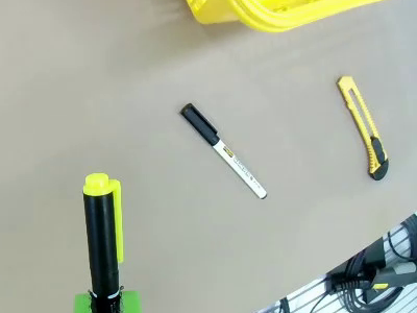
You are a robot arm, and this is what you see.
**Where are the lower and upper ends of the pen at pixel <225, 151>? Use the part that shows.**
<264, 197> and <184, 107>

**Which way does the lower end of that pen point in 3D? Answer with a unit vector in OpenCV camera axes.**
x=0.64, y=0.69, z=0.33

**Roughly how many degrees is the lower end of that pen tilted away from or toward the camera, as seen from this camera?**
21 degrees away from the camera

